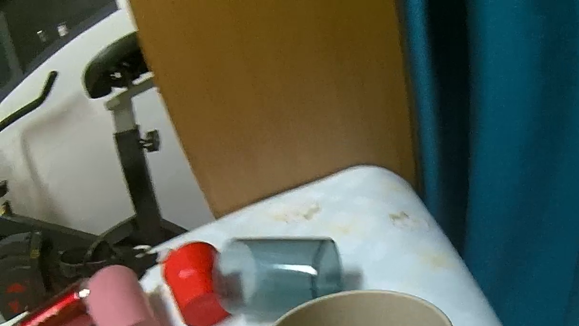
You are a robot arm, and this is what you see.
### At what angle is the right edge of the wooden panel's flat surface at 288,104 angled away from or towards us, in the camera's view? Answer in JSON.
{"direction": "towards", "degrees": 1}

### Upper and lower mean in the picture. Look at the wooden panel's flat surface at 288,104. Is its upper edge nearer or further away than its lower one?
Nearer.

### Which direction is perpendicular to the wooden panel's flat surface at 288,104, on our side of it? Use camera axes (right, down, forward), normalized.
[0.00, 0.41, -0.91]

